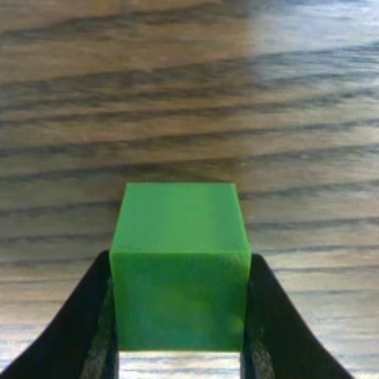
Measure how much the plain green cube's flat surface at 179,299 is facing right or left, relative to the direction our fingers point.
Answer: 1° right.
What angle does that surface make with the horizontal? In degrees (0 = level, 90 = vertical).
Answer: 6°.
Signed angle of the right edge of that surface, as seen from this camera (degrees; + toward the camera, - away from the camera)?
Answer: -1
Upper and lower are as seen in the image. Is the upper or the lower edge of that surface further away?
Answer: Lower.
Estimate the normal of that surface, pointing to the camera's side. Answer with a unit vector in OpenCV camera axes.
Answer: (0.03, 0.39, -0.92)
